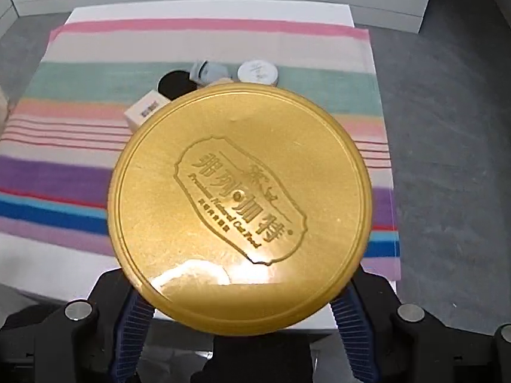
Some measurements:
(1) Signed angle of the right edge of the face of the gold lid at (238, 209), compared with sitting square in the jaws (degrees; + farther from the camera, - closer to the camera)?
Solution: -2
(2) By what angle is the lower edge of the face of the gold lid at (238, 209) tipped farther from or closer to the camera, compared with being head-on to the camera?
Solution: closer to the camera by 14 degrees
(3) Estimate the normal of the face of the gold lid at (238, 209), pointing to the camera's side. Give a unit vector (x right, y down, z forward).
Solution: x=0.01, y=-0.28, z=-0.96
